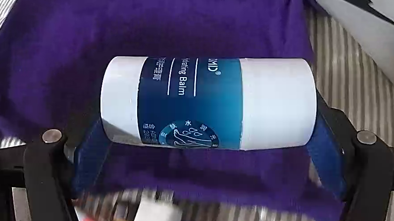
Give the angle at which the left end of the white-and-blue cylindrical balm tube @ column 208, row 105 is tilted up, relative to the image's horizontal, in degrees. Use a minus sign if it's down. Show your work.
Ends: left column 100, row 95; right column 317, row 105
Result: 3
